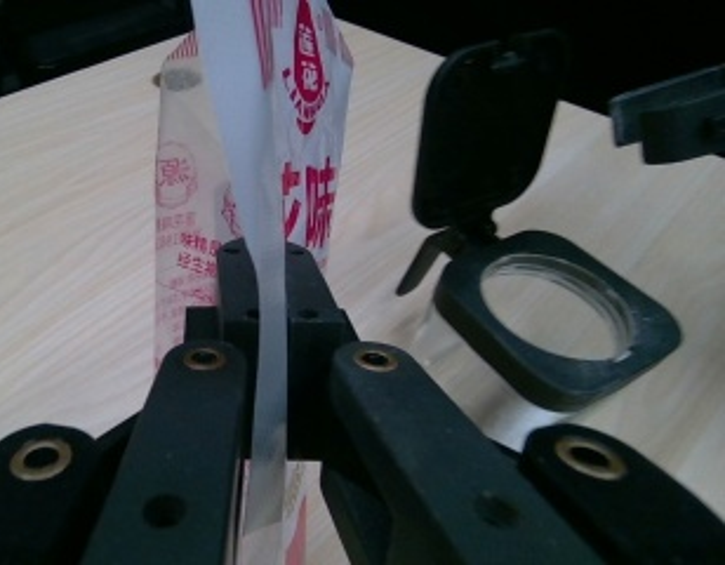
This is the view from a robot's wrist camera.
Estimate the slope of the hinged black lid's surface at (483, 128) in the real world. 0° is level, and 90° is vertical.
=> 78°
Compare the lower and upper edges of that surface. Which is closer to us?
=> upper
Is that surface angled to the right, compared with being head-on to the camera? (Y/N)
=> Y
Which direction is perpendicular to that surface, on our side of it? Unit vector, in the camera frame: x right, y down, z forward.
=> (0.61, 0.51, -0.61)
